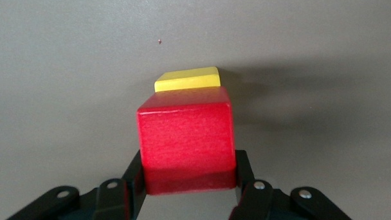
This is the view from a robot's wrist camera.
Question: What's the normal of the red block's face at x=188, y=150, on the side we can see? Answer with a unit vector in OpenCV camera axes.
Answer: (-0.05, 0.25, -0.97)

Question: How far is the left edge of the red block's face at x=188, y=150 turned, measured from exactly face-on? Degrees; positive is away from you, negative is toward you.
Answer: 5

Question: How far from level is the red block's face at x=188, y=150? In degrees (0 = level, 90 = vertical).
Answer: 3 degrees

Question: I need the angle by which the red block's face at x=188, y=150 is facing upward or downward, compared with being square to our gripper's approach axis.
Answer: 0 degrees

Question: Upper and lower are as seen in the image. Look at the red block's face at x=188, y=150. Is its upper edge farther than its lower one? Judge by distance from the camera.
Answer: no

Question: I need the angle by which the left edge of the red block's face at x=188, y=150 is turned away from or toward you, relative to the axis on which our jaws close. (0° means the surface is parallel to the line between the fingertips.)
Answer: 0 degrees

